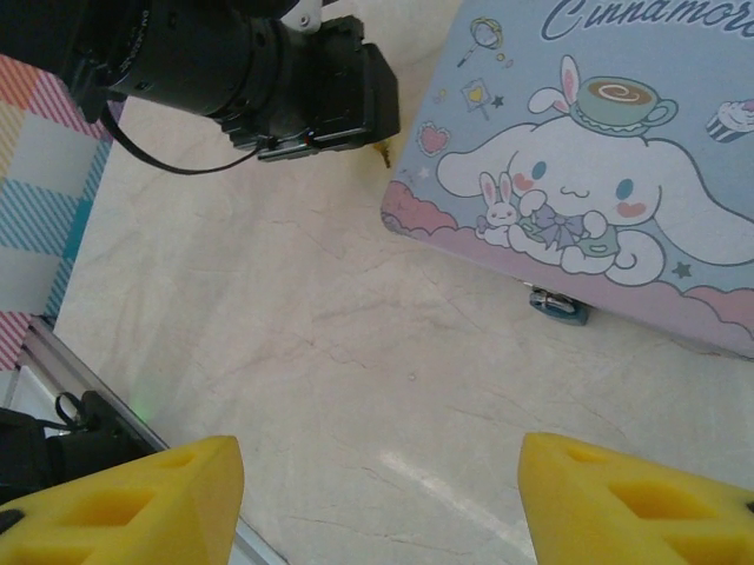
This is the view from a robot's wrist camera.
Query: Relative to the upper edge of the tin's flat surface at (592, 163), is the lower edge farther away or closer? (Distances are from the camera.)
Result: Closer
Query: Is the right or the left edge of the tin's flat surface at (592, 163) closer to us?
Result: Right
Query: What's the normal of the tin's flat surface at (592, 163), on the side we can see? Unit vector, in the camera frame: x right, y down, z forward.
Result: x=-0.56, y=-0.15, z=-0.82
